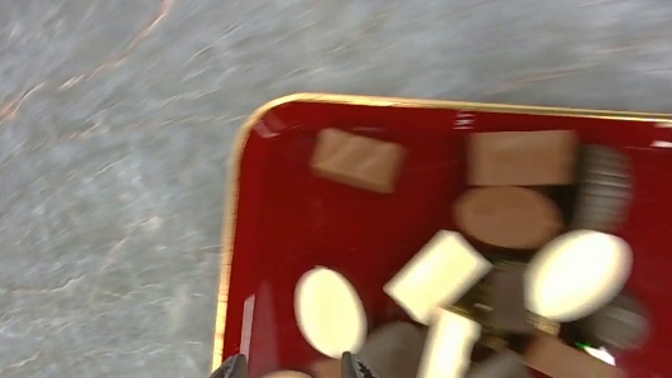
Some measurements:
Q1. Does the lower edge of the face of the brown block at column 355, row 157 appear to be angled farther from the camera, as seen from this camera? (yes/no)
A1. No

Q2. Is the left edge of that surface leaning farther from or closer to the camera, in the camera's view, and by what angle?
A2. Farther from the camera by 7 degrees

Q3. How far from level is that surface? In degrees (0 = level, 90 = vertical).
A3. 0 degrees

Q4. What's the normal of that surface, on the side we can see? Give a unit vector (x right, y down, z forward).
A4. x=-0.16, y=-0.13, z=-0.98

